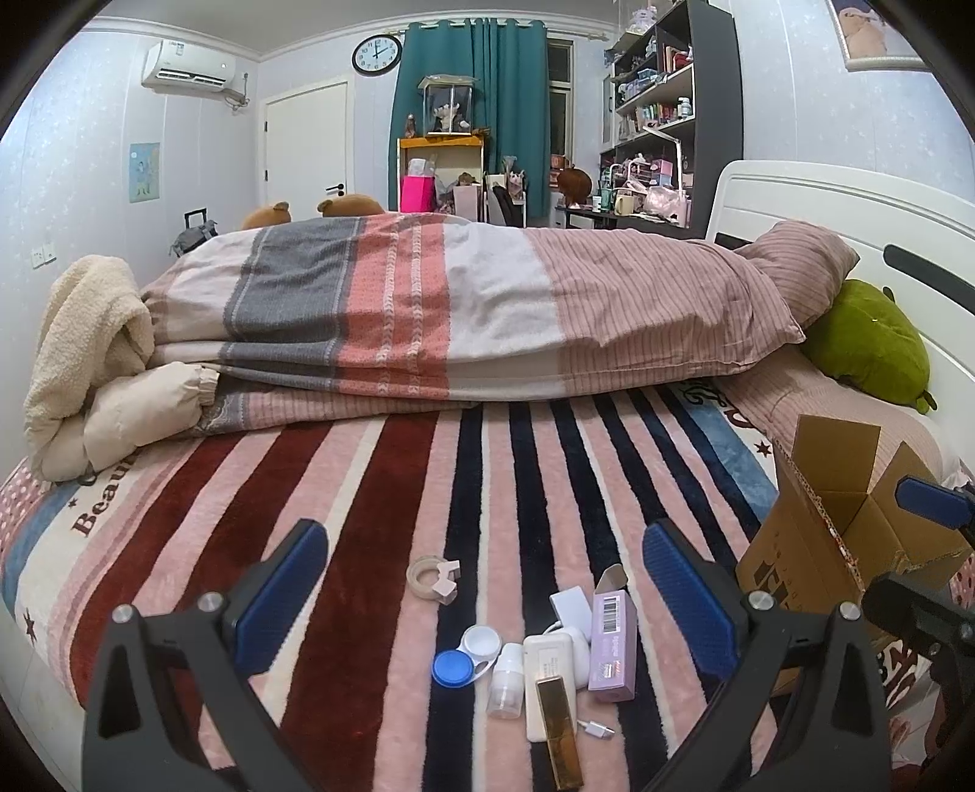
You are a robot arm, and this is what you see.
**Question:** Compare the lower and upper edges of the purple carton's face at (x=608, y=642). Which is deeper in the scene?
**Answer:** The upper edge.

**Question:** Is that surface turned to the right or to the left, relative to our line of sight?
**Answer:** To the left.

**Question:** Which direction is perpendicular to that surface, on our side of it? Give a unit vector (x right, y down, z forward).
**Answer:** x=-0.38, y=-0.85, z=-0.35

